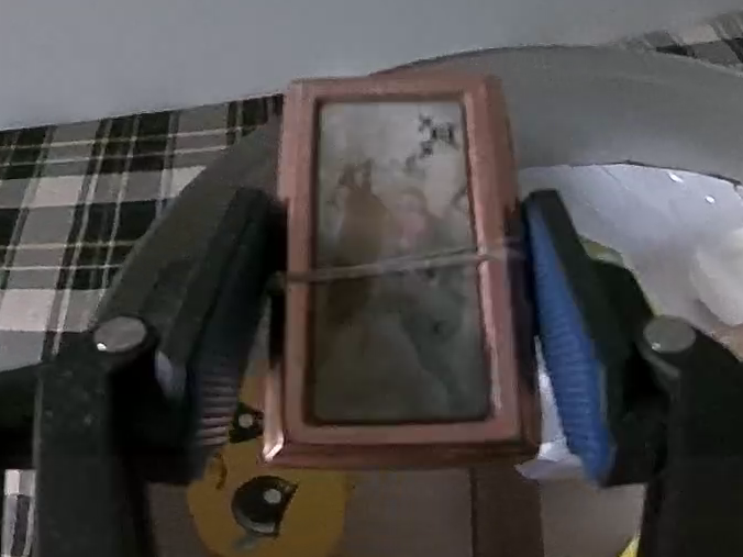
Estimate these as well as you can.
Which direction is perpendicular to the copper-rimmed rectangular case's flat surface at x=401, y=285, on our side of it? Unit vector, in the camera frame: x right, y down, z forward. [-0.05, -0.33, -0.94]
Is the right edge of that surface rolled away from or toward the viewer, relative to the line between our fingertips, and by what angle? Toward the viewer by 2°
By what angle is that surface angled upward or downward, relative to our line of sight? Upward by 19°
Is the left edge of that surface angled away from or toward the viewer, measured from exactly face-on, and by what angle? Away from the viewer by 1°
